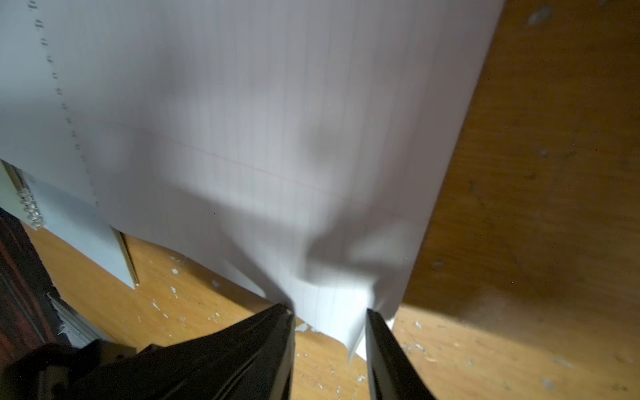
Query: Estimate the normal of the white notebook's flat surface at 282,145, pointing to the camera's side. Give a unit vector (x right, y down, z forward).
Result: [-0.35, 0.44, -0.83]
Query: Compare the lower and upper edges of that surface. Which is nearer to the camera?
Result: upper
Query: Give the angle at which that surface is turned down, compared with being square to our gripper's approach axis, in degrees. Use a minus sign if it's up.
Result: 1
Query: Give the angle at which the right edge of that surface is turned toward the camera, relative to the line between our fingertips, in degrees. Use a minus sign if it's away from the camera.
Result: 20
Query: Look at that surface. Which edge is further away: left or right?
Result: left
